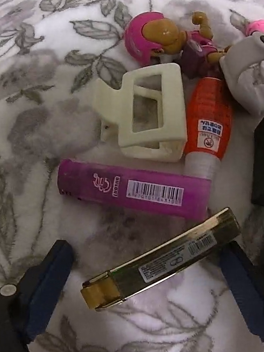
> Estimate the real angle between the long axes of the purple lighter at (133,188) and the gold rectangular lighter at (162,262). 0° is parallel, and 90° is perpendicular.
42 deg
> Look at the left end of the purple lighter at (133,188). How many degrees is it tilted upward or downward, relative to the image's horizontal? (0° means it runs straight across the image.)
9 deg upward
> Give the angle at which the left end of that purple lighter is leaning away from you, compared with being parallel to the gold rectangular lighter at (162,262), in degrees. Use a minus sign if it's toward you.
21
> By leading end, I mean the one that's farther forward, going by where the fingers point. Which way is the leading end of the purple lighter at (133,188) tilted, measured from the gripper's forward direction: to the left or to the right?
to the left
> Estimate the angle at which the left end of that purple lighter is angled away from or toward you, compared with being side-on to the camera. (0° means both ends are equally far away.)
18 deg away from me
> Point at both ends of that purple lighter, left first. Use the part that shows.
(57,176) and (209,201)
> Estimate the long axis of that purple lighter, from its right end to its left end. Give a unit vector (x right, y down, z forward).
(-0.95, -0.14, 0.29)
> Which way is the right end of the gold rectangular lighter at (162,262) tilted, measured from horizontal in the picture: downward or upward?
upward
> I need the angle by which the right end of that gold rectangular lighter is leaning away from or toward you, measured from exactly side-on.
2 deg away from me
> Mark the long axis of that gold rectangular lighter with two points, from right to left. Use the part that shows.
(236,218) and (85,300)
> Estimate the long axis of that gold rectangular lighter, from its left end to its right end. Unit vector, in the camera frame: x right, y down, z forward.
(0.89, -0.45, 0.09)
